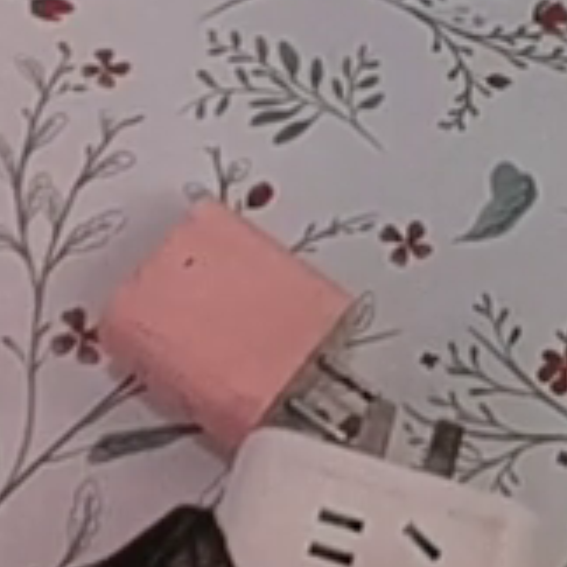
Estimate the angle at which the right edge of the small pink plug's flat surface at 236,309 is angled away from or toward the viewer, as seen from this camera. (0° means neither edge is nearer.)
0°.

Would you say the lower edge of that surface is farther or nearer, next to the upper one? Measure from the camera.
Nearer.

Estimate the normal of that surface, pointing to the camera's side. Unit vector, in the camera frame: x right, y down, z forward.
[0.03, -0.44, -0.90]

